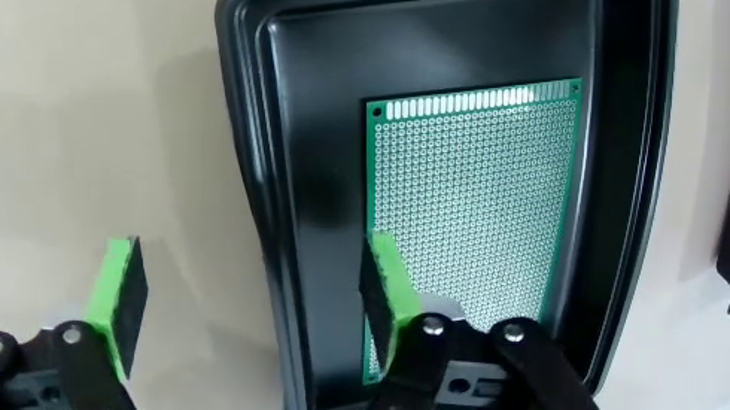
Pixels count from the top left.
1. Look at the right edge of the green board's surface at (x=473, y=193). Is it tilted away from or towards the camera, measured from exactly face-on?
Away
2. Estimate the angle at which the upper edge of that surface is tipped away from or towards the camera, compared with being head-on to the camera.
Towards by 29°
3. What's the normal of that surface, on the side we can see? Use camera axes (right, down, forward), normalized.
(0.26, 0.47, -0.84)
